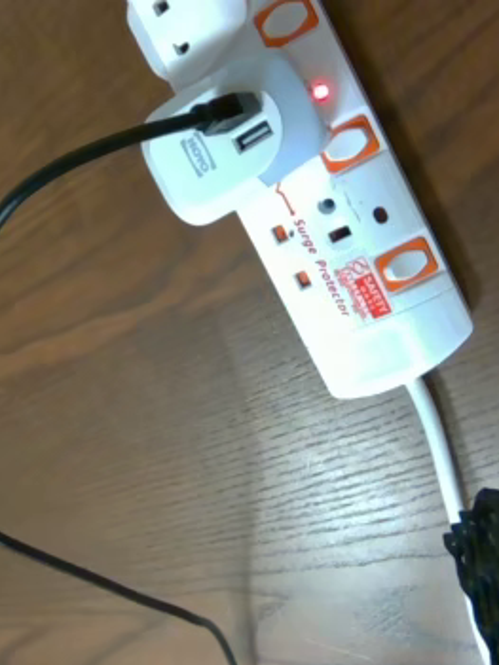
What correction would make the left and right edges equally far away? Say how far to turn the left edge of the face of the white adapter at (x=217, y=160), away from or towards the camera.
Turn it 18° towards the camera
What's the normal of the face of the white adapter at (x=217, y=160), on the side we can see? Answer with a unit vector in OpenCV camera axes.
x=-0.27, y=0.35, z=-0.90
